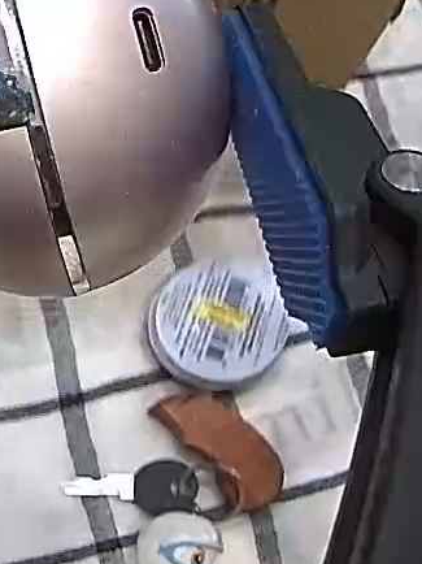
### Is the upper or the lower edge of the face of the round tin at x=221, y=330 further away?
Upper

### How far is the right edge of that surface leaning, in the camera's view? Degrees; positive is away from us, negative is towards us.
13

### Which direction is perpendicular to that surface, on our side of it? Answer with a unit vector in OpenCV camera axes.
(0.21, -0.31, -0.93)

